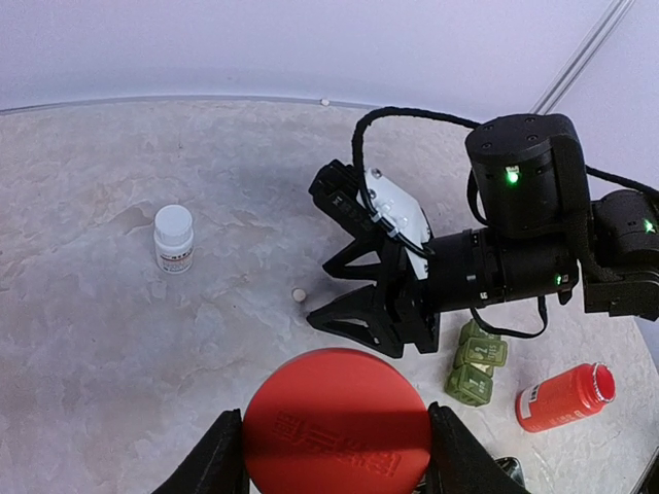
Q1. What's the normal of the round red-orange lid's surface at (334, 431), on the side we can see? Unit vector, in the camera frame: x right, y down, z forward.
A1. x=-0.01, y=-0.25, z=-0.97

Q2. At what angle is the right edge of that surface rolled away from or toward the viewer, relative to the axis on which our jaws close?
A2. 0 degrees

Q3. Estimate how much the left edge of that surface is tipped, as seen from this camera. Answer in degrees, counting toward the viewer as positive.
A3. 0

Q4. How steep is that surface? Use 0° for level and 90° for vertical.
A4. 29 degrees

